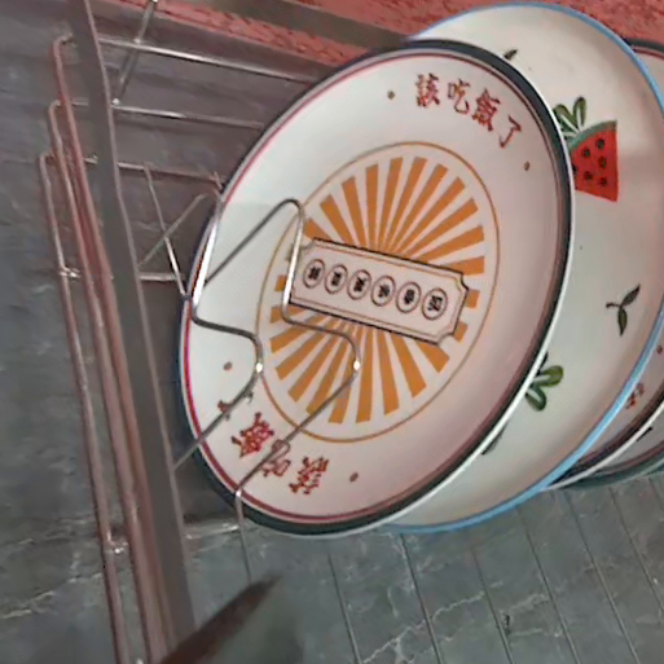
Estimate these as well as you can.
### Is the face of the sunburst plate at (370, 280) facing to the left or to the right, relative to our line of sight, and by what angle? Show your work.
Normal (right, down, forward): [-0.65, -0.22, -0.72]
Result: 40° to the left.

